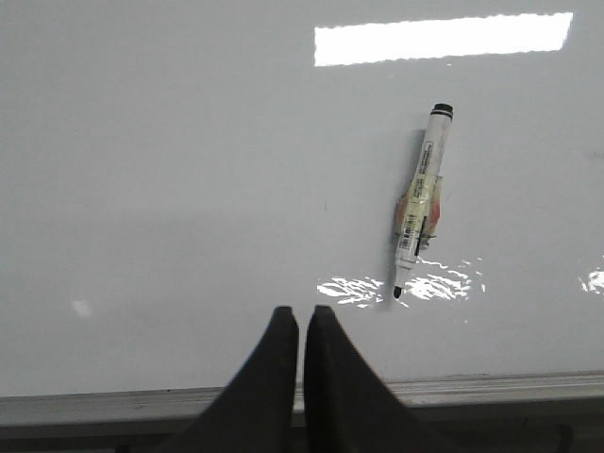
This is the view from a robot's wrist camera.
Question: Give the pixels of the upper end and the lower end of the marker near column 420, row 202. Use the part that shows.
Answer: column 445, row 104 and column 397, row 298

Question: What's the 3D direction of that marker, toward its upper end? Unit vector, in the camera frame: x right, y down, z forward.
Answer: x=0.25, y=-0.97, z=0.02

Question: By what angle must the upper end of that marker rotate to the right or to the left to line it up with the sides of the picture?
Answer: Turn it 14° left.

